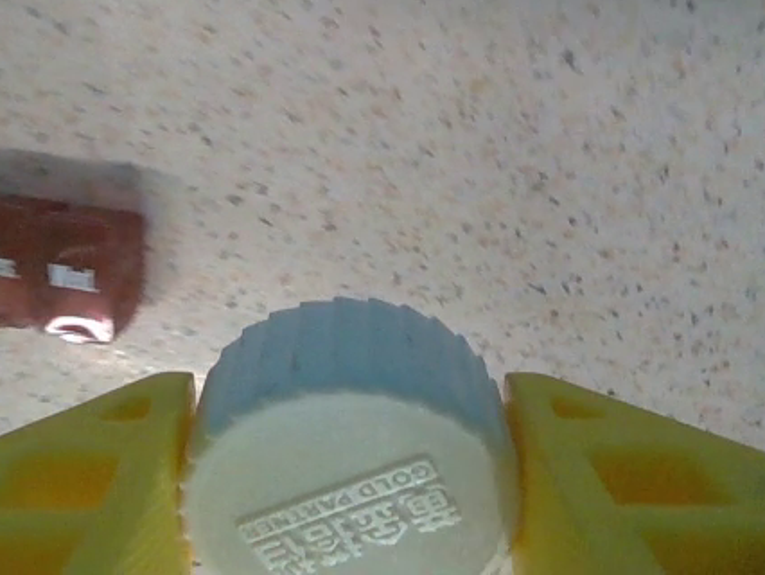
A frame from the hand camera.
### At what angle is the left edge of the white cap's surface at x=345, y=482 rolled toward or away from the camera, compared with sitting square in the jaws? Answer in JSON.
{"direction": "away", "degrees": 1}

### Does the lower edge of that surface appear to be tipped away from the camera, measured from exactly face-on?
Yes.

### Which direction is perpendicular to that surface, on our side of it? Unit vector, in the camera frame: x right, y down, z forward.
x=0.03, y=0.49, z=-0.87

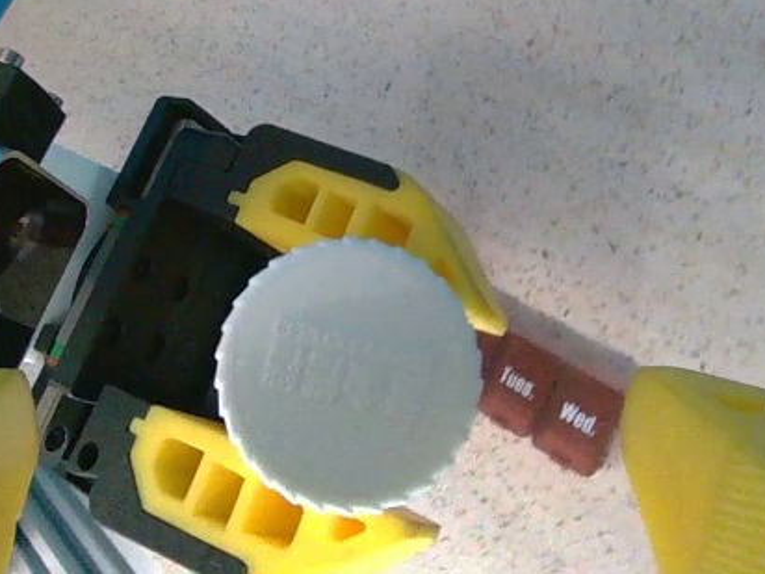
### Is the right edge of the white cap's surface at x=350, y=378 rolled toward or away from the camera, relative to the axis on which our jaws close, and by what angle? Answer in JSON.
{"direction": "toward", "degrees": 2}

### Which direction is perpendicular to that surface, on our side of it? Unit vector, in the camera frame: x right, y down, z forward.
x=0.05, y=-0.11, z=-0.99

